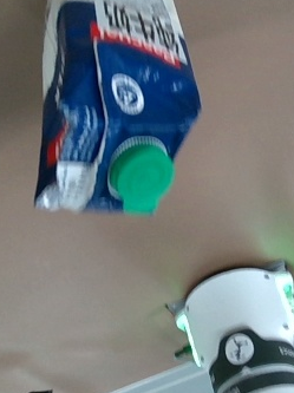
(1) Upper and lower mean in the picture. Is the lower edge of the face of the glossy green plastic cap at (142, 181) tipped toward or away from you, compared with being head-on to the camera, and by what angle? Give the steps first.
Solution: Normal (right, down, forward): [0.33, 0.53, -0.78]
Result: 32° away from me
